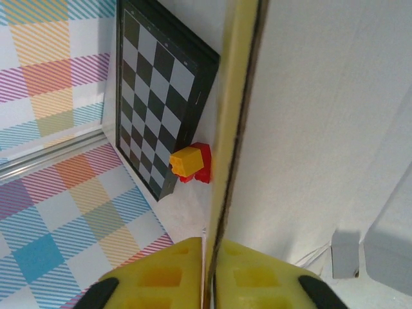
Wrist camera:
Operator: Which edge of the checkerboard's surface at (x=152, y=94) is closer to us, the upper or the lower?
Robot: Upper.
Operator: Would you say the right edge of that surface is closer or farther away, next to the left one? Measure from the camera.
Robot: Closer.
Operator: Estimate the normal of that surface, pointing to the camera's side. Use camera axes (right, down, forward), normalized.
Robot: (-0.72, 0.40, -0.57)
